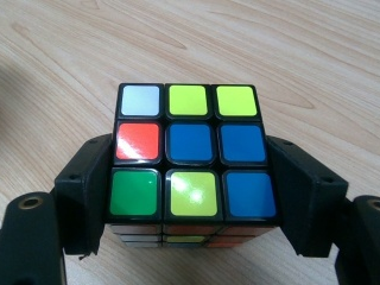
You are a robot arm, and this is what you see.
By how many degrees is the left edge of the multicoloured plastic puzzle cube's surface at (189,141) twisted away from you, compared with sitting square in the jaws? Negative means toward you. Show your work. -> Normal (right, down, forward): [0.09, -0.42, -0.90]
Line between the fingertips: [0.99, 0.01, 0.12]
Result: 1
